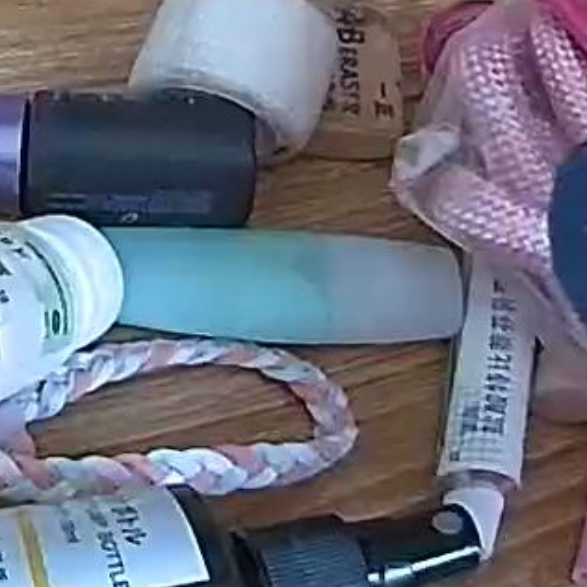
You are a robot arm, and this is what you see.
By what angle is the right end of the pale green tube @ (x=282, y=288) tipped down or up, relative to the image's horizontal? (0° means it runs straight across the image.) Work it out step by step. Ends: right (x=464, y=296); left (x=99, y=272)
Result: 4 deg down
